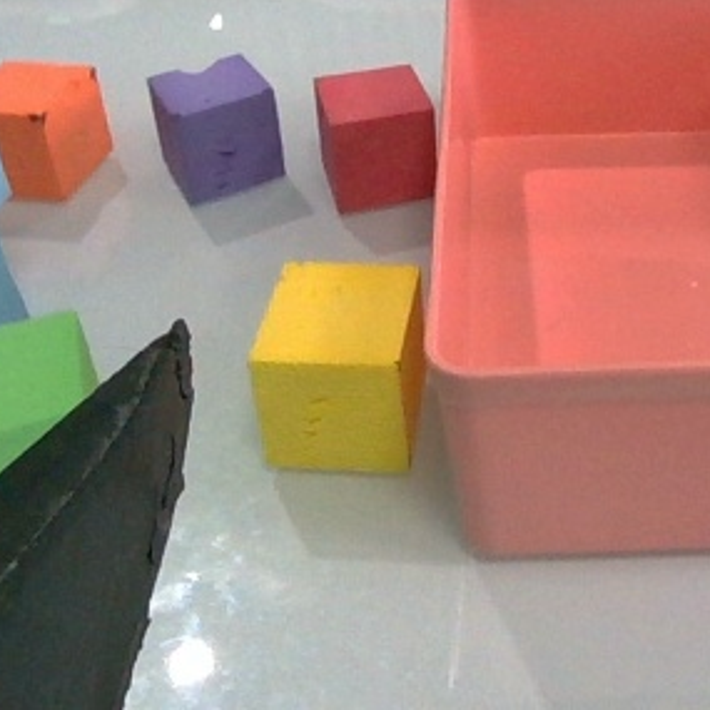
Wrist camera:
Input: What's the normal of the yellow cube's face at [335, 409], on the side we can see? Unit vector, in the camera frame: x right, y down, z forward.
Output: x=-0.18, y=0.69, z=-0.70
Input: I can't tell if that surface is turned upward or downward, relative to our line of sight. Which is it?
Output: Downward
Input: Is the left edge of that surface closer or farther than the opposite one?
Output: Farther
